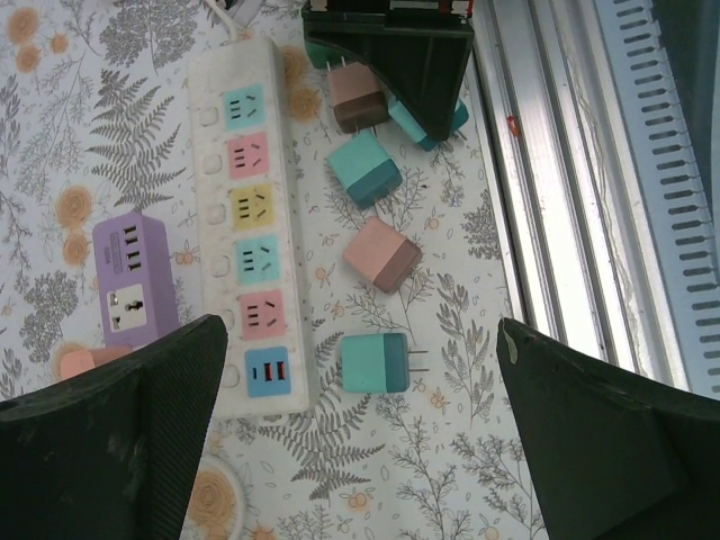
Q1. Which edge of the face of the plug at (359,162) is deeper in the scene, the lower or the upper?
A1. upper

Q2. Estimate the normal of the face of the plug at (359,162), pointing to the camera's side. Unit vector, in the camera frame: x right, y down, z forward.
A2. [-0.26, -0.18, -0.95]

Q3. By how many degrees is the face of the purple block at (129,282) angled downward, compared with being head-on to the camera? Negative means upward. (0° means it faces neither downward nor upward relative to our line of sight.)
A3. -7

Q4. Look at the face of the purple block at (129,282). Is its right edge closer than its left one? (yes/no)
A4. yes

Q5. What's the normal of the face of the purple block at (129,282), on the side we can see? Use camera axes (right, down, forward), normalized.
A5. [-0.18, -0.13, -0.97]

